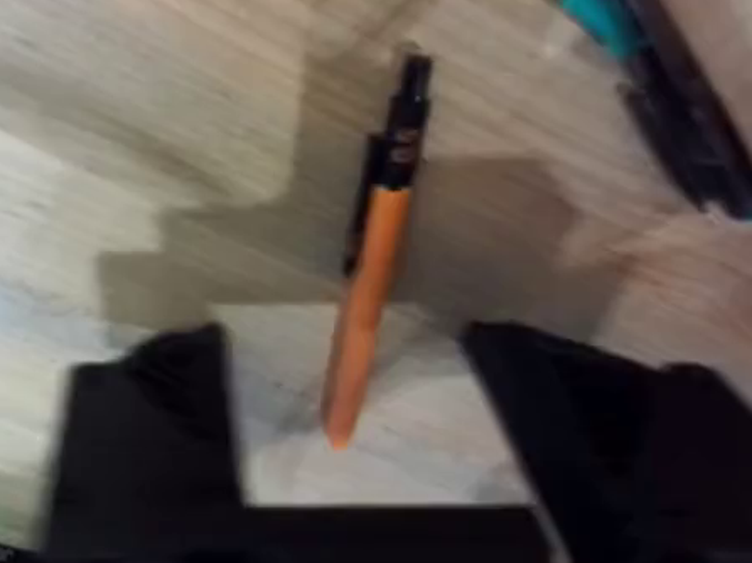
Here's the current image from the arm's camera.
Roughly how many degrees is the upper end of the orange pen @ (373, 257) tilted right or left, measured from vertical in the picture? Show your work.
Ends: upper (417, 54); lower (331, 446)
Result: 12 degrees right.
